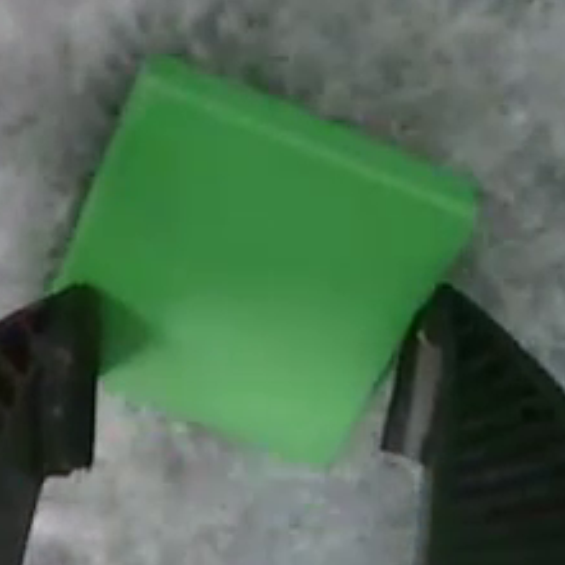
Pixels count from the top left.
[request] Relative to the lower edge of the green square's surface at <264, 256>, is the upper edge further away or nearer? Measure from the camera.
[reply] nearer
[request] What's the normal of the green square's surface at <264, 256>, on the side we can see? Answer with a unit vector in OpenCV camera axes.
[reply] [-0.01, 0.55, -0.84]
